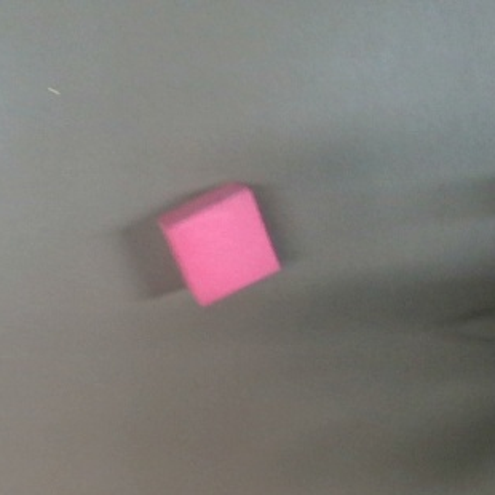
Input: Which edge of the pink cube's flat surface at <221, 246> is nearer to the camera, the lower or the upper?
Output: The upper edge
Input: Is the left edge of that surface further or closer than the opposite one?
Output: Closer
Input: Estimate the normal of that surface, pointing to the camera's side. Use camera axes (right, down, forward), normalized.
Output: (0.22, 0.16, -0.96)
